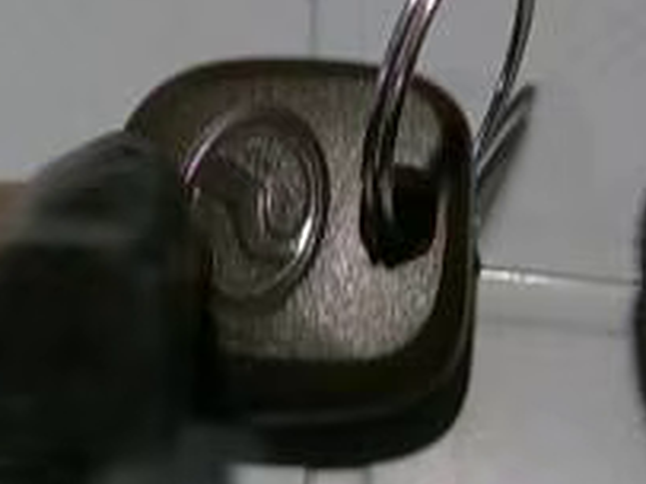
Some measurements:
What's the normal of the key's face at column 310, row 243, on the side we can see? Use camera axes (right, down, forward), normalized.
[-0.12, -0.53, -0.84]
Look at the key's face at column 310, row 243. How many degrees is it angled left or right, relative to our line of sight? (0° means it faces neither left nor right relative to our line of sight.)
Left by 9 degrees.
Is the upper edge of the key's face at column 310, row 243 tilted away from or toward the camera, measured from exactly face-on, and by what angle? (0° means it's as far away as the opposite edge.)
Away by 33 degrees.
